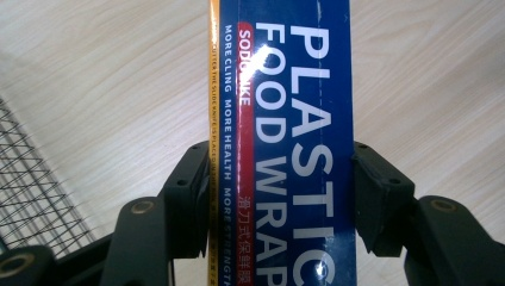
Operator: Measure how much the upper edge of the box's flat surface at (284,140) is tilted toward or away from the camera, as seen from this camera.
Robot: 5 deg away
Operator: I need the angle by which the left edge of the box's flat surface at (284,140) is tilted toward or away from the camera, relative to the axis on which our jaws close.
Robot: 9 deg toward
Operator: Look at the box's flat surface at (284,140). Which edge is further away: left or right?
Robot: right
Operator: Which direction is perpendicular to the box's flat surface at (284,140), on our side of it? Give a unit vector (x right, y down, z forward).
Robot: (0.15, -0.07, -0.99)
